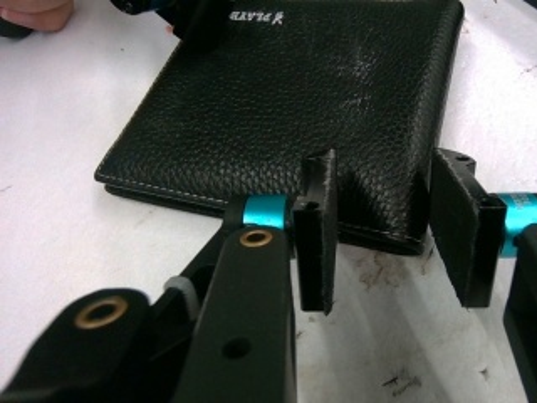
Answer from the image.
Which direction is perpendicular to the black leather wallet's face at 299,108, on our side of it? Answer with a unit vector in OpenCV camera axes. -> x=-0.32, y=-0.43, z=-0.85
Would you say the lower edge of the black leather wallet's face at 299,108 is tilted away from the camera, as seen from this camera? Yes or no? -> no
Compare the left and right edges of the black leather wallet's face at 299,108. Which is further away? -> the left edge
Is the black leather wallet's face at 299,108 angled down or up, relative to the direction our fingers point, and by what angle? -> up by 44°
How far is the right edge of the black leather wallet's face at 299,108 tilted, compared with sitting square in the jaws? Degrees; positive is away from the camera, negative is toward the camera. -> -7
